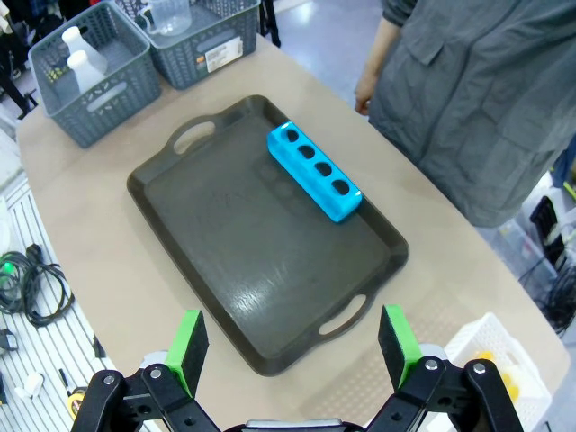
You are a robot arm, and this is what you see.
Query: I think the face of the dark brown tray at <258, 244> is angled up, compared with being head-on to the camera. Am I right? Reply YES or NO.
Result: YES
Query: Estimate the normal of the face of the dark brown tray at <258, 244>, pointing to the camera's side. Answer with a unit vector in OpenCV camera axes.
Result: [0.02, -0.37, -0.93]
